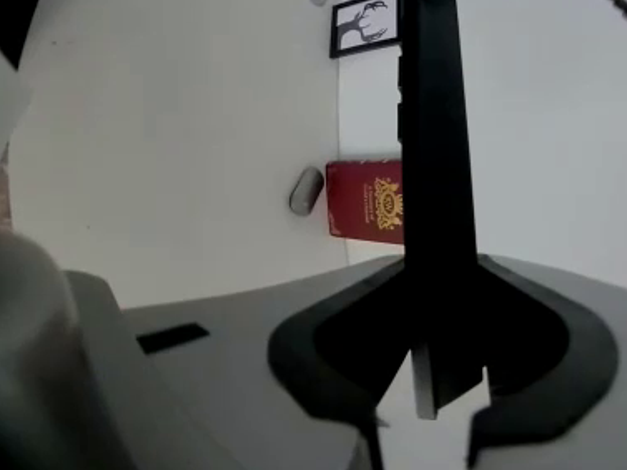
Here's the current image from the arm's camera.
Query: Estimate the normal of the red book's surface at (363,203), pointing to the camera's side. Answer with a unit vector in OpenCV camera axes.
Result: [-0.73, 0.24, -0.64]
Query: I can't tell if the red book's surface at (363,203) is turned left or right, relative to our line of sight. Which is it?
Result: Left
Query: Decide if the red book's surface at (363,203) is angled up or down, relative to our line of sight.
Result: Down
